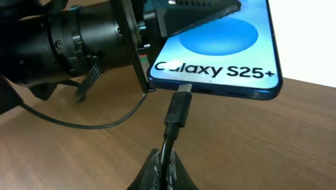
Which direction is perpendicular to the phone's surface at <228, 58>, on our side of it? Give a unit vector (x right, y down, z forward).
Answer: x=-0.16, y=-0.65, z=-0.74
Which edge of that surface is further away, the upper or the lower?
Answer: upper
